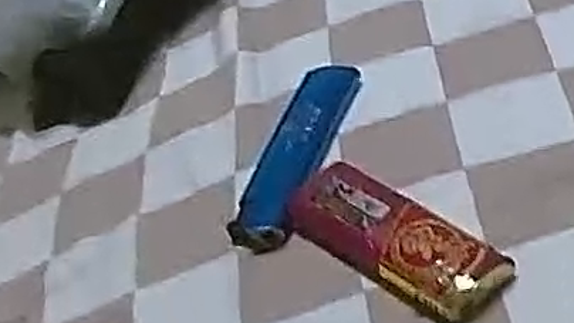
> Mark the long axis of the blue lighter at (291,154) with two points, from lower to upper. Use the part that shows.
(247,250) and (342,62)
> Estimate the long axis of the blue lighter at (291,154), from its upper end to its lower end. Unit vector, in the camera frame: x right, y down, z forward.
x=-0.33, y=0.71, z=-0.62
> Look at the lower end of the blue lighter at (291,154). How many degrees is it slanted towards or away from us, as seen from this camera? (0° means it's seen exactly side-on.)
towards by 39 degrees
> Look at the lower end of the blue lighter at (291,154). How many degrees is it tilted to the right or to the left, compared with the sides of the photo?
left by 27 degrees
